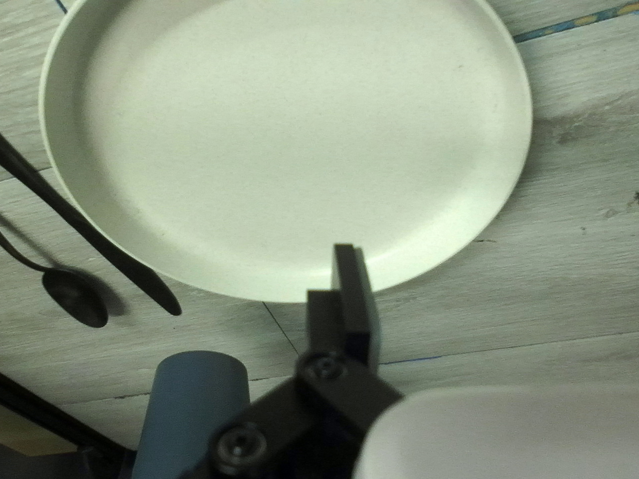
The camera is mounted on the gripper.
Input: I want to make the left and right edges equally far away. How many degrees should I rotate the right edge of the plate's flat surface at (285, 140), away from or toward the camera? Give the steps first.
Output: Normal (right, down, forward): (0.00, 0.76, -0.65)
Result: Turn it 3° away from the camera
